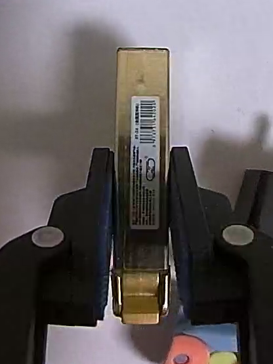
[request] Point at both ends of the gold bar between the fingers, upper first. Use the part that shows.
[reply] column 139, row 48 and column 142, row 323
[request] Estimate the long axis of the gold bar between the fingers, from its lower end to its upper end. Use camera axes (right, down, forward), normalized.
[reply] (-0.01, -1.00, -0.05)
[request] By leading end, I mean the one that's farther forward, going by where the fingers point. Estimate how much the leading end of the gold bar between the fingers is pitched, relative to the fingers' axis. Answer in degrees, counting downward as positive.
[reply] -60
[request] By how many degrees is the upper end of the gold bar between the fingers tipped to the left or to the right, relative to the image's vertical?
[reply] Left by 1 deg.
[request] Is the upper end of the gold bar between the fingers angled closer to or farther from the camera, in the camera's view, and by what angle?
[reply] Closer by 4 deg.
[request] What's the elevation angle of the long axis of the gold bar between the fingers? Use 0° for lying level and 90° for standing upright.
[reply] 3 deg.
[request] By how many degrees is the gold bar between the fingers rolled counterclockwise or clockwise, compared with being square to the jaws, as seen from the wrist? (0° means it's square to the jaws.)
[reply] CCW by 1 deg.
